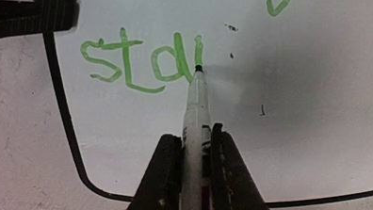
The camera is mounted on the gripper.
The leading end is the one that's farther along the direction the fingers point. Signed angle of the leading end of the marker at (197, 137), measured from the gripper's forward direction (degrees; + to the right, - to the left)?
1
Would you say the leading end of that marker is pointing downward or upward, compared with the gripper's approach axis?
Down
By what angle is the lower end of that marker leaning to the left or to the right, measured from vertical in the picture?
0 degrees
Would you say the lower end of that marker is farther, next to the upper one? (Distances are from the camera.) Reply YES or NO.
NO
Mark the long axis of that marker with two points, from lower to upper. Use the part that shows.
(196, 209) and (197, 65)
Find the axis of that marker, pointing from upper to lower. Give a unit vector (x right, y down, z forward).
x=-0.03, y=0.49, z=-0.87
